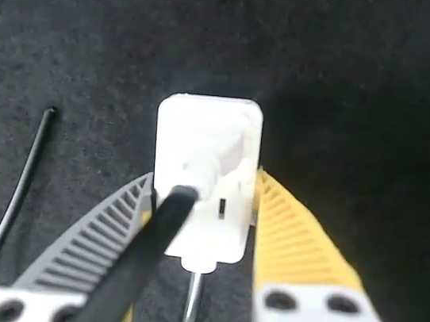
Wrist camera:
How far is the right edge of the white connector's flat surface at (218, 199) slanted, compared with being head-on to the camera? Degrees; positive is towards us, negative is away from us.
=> 0
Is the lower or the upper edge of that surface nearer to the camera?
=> The upper edge
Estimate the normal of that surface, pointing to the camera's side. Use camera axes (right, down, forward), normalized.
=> [-0.02, 0.27, -0.96]
